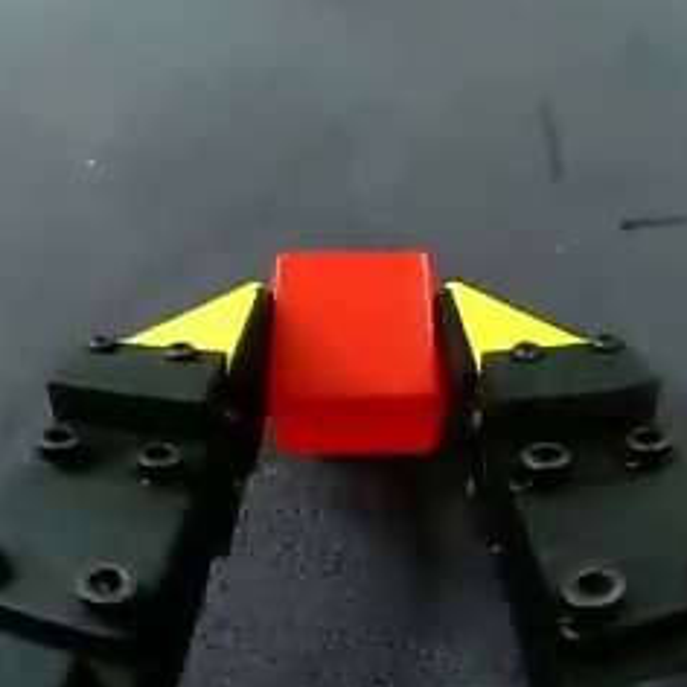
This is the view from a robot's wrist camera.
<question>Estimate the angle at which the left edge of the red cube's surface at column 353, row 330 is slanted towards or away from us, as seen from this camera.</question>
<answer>4° away from us</answer>
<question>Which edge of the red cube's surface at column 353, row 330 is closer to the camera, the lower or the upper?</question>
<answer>the lower edge</answer>
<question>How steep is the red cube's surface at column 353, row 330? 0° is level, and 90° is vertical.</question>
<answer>5°</answer>
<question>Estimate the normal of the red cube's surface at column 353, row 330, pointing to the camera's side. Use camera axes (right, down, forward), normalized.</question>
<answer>x=-0.07, y=-0.56, z=-0.83</answer>
